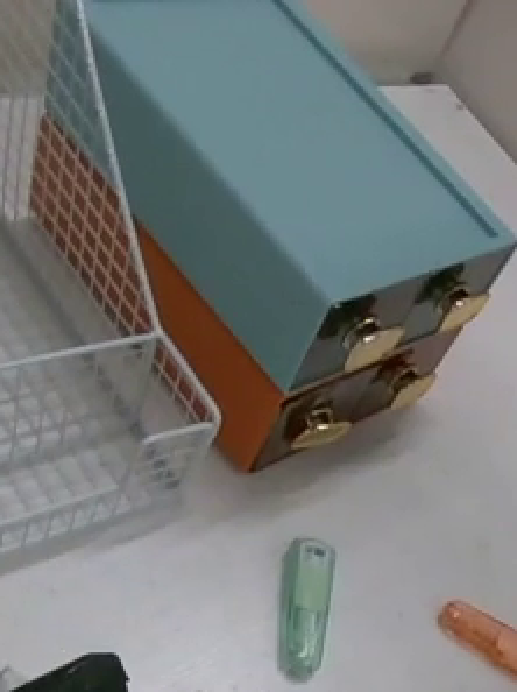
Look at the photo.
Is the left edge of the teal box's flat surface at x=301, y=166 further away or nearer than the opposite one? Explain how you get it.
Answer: Normal (right, down, forward): (0.32, -0.67, -0.67)
Result: Nearer
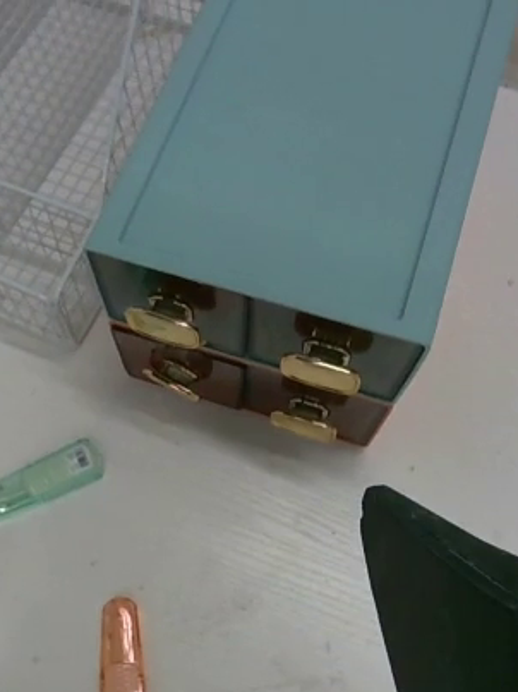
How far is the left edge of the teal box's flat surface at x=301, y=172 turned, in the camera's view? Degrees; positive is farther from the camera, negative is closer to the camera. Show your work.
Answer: Normal (right, down, forward): (0.03, -0.45, -0.89)
Result: -6
